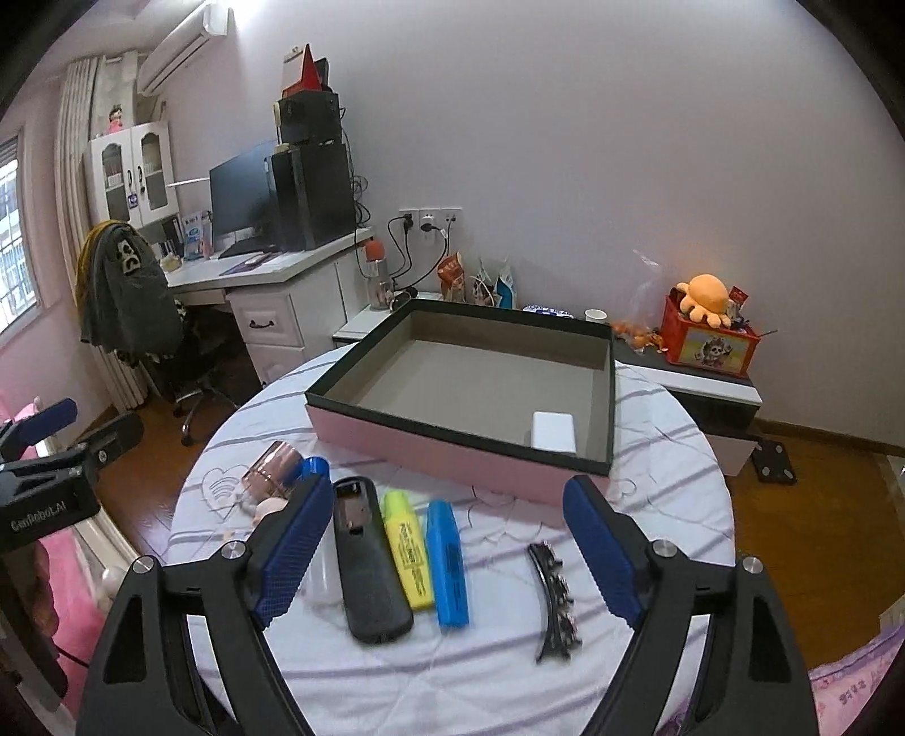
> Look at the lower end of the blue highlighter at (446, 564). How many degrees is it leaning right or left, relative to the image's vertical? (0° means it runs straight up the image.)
right by 8 degrees
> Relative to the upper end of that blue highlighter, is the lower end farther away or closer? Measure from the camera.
closer
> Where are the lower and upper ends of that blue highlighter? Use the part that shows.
(455, 627) and (437, 500)
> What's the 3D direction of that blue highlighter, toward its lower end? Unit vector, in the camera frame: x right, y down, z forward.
x=0.14, y=0.53, z=-0.83
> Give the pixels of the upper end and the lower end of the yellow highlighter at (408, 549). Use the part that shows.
(393, 490) and (424, 608)
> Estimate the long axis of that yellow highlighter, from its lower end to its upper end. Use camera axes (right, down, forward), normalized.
x=-0.29, y=-0.55, z=0.78
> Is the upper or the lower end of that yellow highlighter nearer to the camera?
the lower end
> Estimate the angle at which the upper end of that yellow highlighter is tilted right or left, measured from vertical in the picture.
left by 15 degrees
